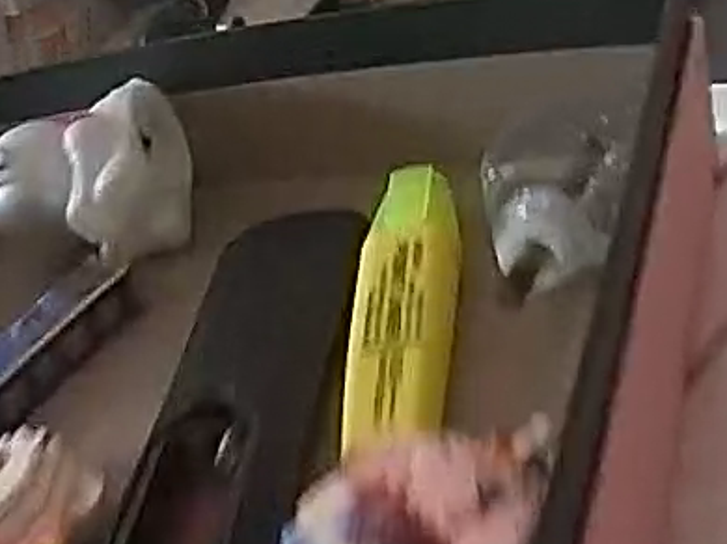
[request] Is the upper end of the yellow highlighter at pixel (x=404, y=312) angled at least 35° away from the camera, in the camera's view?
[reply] yes
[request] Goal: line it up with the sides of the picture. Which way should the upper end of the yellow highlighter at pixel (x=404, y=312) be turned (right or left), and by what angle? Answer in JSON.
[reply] {"turn": "left", "degrees": 7}
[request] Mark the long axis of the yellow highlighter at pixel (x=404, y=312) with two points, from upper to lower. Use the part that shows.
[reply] (x=425, y=163) and (x=386, y=462)
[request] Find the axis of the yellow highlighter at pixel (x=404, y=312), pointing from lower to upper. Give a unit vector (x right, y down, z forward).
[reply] [0.11, -0.65, 0.75]
